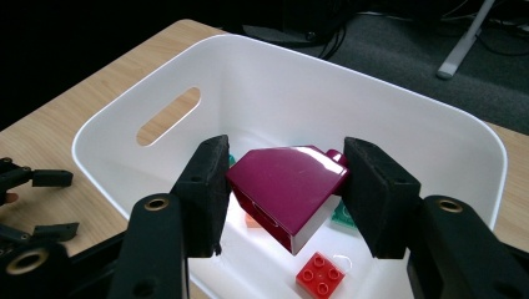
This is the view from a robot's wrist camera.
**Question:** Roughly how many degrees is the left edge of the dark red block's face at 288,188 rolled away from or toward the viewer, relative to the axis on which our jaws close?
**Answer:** Away from the viewer by 5°.

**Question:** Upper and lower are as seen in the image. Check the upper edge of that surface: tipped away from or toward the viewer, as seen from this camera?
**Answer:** Away from the viewer.

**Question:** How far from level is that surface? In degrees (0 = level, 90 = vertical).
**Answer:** 2°.

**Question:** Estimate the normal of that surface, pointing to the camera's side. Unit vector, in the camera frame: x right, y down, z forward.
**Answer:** x=-0.08, y=-0.59, z=-0.80

